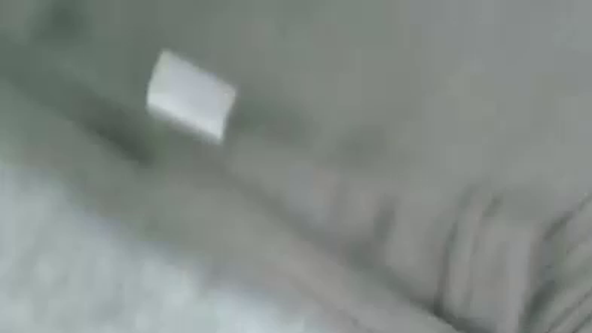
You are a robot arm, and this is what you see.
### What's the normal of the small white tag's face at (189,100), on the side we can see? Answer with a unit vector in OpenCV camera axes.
[-0.26, 0.19, -0.95]

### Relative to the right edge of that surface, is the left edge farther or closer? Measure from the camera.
Farther

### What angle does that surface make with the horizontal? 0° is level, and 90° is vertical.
0°

